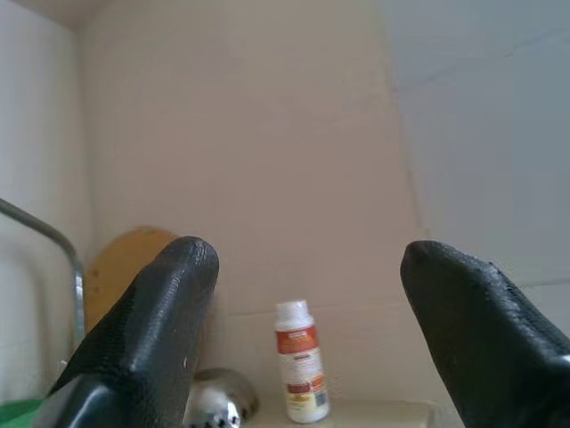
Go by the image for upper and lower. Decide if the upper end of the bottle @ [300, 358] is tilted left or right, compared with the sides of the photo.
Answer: Left.
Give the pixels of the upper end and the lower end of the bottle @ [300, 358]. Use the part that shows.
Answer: [290, 301] and [310, 422]
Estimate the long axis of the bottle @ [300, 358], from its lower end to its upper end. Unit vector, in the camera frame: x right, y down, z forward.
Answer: (-0.17, -0.95, 0.25)
